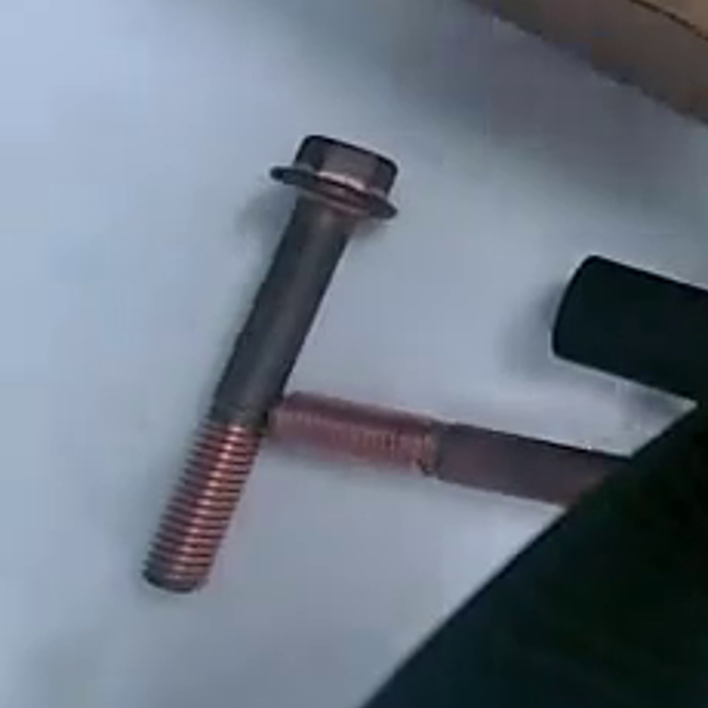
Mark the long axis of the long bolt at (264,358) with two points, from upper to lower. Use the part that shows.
(353,146) and (169,589)
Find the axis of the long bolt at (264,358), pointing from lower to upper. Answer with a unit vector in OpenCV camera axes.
[0.33, -0.95, -0.02]
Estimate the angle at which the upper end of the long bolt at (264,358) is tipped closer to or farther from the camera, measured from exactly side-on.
2 degrees closer
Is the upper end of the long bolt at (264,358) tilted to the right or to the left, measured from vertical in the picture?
Right
